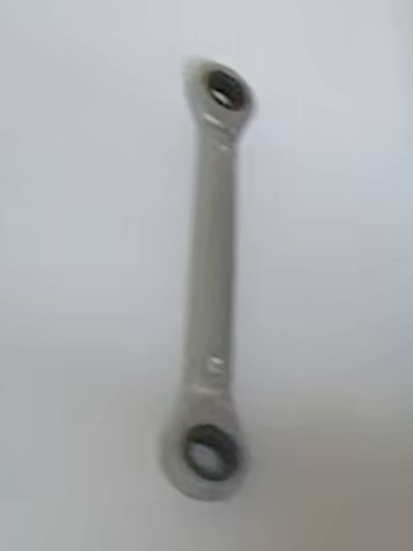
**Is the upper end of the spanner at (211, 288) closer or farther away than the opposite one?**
Farther away.

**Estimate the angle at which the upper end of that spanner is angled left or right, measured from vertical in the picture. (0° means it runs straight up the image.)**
3 deg right.

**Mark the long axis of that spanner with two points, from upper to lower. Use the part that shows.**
(221, 65) and (201, 499)

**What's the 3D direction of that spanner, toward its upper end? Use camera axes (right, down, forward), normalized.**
x=0.08, y=-0.81, z=0.59

